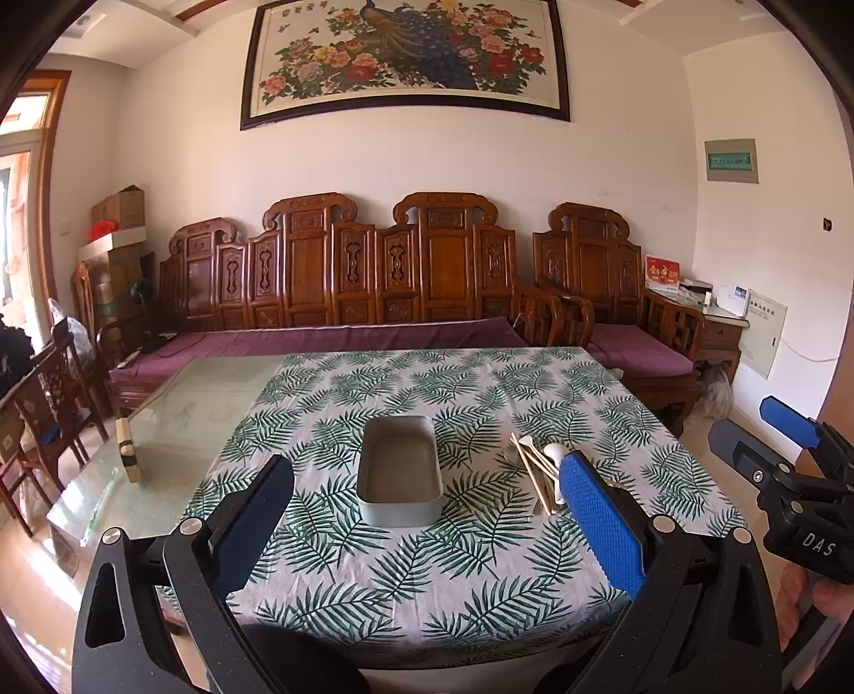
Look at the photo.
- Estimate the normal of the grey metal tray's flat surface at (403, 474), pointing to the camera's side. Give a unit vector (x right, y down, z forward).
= (0.00, -0.92, -0.39)
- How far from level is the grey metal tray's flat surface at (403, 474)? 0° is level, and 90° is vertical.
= 0 degrees.
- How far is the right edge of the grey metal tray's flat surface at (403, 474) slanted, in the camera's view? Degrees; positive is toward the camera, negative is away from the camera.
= 3
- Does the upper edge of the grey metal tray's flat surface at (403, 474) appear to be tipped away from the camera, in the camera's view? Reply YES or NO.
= YES
